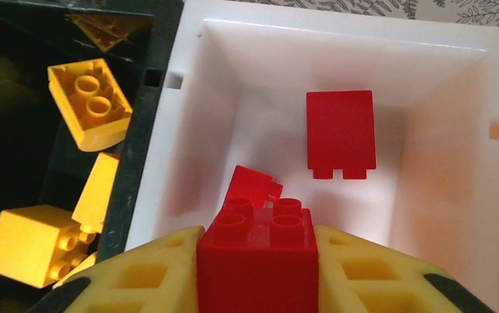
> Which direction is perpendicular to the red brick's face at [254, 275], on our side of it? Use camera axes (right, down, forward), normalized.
[-0.06, 0.15, -0.99]
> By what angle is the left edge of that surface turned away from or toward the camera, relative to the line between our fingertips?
3 degrees away from the camera
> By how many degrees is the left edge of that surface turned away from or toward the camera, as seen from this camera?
3 degrees away from the camera
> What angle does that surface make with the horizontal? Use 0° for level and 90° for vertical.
15 degrees
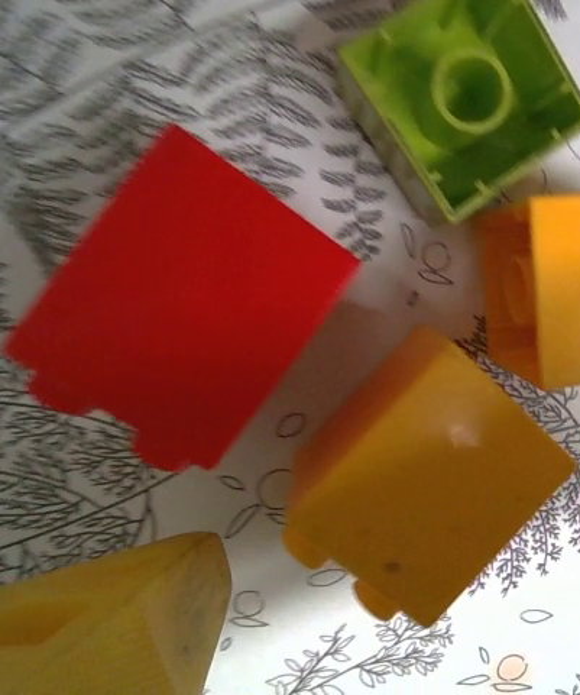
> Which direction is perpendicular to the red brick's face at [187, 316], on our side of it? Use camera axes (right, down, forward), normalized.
[-0.04, 0.14, -0.99]
